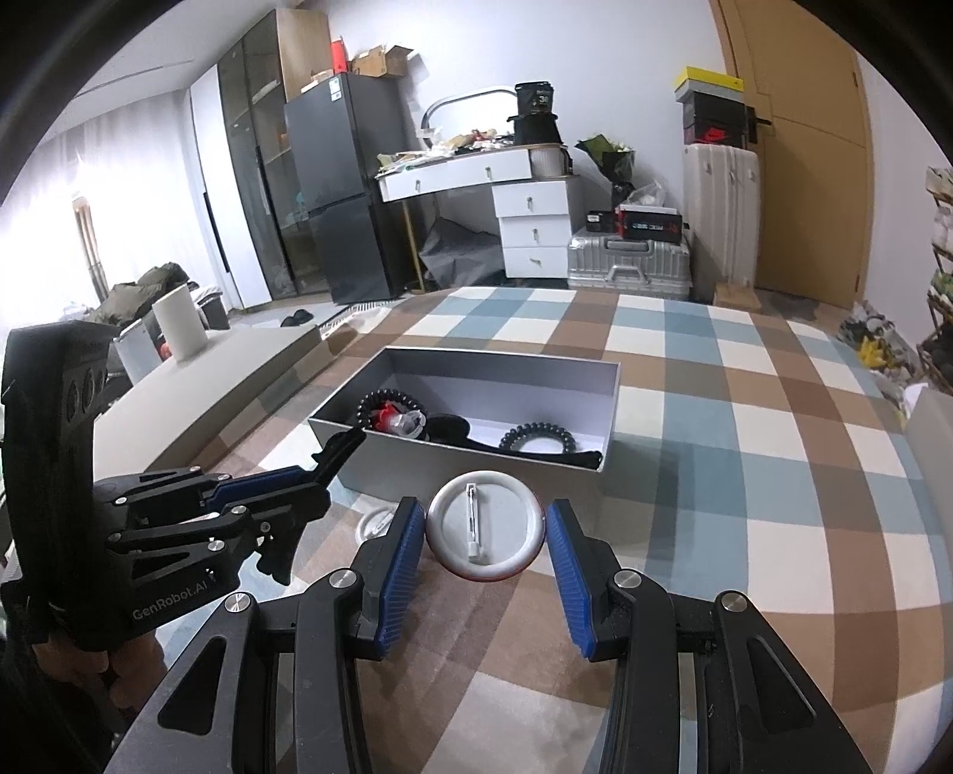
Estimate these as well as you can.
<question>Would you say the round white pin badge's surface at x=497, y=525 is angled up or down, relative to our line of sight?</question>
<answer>Up</answer>
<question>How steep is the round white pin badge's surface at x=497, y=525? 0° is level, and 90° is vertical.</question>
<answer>15°</answer>
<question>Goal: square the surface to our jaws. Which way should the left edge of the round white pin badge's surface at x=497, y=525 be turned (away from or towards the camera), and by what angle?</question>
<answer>0°</answer>
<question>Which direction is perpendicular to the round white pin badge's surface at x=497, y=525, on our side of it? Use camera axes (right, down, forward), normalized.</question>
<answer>x=-0.02, y=-0.69, z=-0.73</answer>
